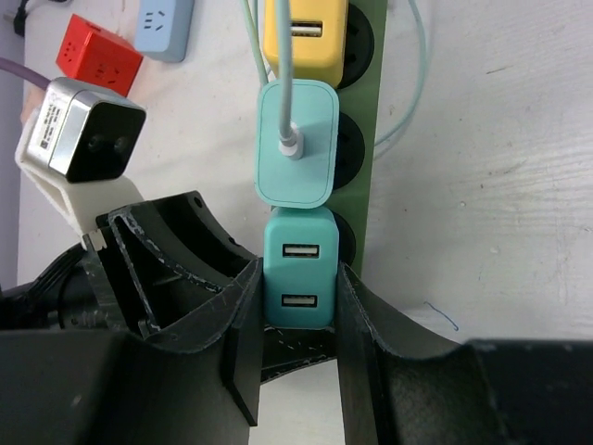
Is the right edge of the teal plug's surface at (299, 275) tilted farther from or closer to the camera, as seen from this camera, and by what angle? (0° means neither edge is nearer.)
Closer to the camera by 2°.
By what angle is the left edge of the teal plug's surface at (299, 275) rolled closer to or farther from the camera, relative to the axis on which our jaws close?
Farther from the camera by 1°.
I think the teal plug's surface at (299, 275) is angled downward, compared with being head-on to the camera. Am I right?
Yes.
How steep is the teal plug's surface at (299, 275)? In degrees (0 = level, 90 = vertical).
36°.
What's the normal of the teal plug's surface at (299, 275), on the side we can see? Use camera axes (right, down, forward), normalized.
x=-0.05, y=0.18, z=-0.98
